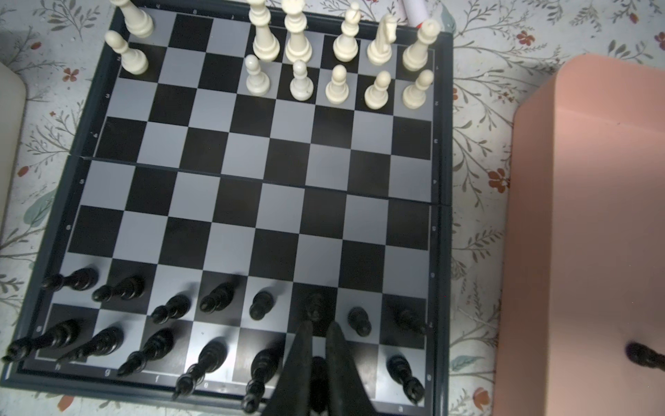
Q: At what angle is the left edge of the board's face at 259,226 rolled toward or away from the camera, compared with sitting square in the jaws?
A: toward the camera by 2 deg
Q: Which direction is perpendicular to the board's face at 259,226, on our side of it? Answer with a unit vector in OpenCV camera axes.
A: [0.08, -0.16, -0.98]
